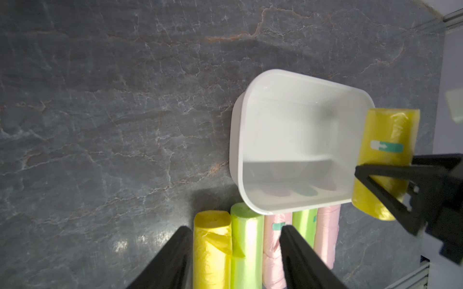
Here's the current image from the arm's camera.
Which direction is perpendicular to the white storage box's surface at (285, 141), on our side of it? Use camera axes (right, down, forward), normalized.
x=0.35, y=0.09, z=-0.93
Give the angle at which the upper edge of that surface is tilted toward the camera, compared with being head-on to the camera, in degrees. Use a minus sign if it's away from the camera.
5
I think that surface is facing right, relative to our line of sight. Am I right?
yes
